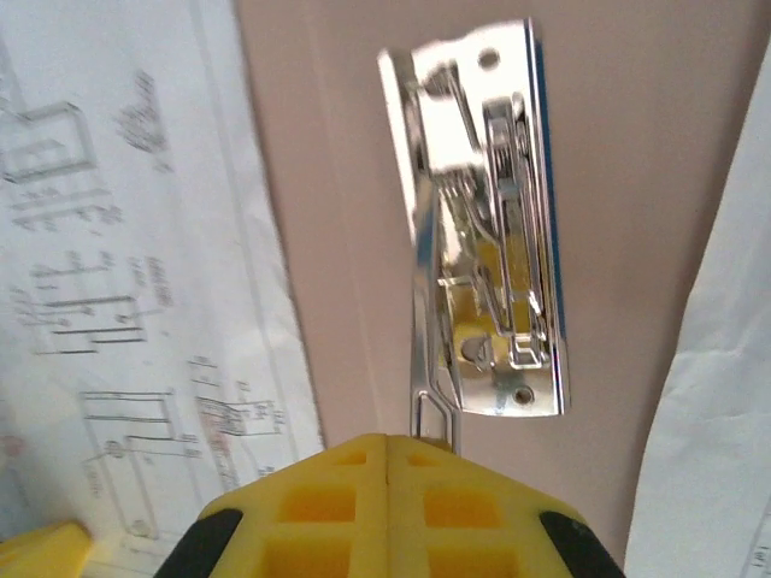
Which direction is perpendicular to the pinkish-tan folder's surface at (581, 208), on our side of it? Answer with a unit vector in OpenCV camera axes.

(-0.33, 0.28, -0.90)

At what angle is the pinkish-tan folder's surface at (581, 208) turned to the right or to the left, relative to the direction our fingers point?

19° left

